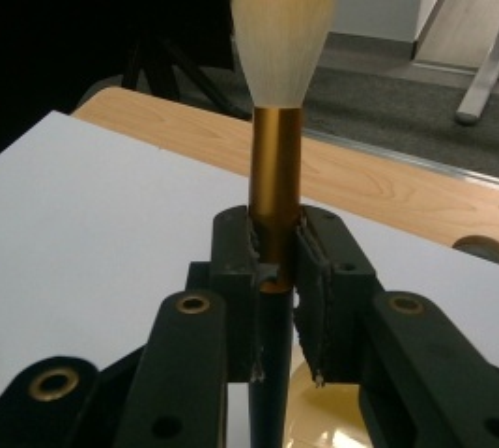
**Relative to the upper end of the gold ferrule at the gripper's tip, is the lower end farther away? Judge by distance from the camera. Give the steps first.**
Ends: lower (277, 292); upper (275, 108)
Axis, upper to lower (right, down, forward): (0.02, 0.97, 0.23)
Result: yes

